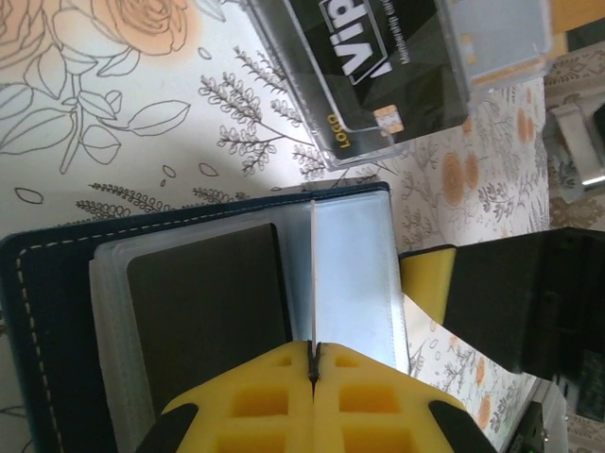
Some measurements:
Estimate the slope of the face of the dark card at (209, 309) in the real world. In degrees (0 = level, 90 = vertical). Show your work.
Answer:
Normal (right, down, forward): x=0.74, y=-0.08, z=-0.66
Up: x=0.72, y=-0.01, z=-0.69
Result: 4°
